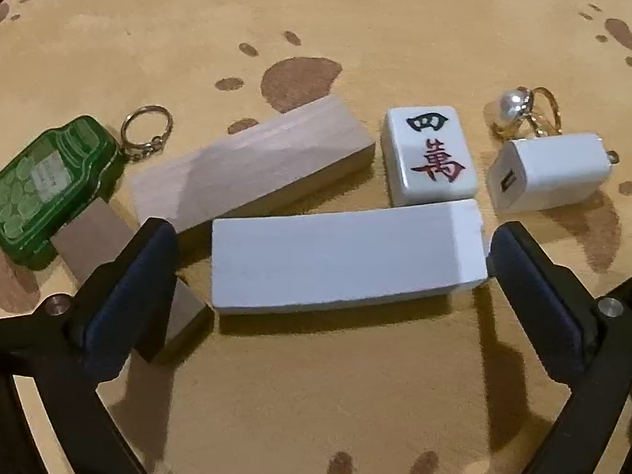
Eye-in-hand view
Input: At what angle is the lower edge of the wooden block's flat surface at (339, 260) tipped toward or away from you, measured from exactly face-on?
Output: 15 degrees toward me.
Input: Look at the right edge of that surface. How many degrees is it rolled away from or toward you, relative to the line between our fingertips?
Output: 1 degree away from me.
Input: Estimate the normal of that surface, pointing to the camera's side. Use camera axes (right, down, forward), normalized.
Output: x=0.00, y=-0.32, z=-0.95
